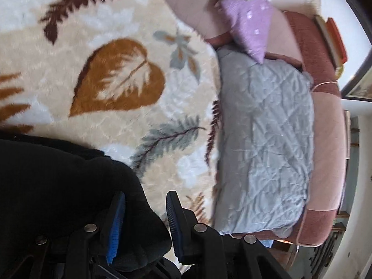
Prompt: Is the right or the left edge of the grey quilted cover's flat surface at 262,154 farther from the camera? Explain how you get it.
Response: Normal (right, down, forward): (0.09, -0.05, -0.99)
Result: The right edge

